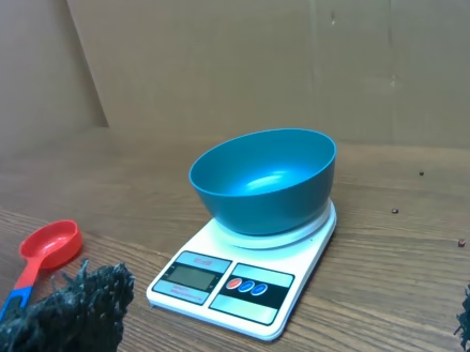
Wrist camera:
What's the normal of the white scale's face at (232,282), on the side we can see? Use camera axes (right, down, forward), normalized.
[-0.28, -0.81, -0.51]
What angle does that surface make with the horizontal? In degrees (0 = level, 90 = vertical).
7 degrees.
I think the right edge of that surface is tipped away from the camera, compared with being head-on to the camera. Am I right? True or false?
False.
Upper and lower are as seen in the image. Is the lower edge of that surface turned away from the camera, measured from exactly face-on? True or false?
False.
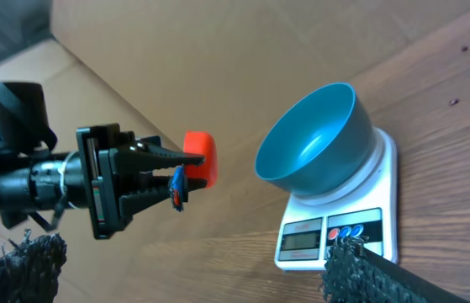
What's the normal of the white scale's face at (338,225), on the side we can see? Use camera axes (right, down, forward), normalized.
[-0.75, -0.54, -0.37]
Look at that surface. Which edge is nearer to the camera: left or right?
The right edge.
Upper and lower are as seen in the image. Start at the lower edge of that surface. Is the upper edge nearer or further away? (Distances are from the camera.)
Further away.
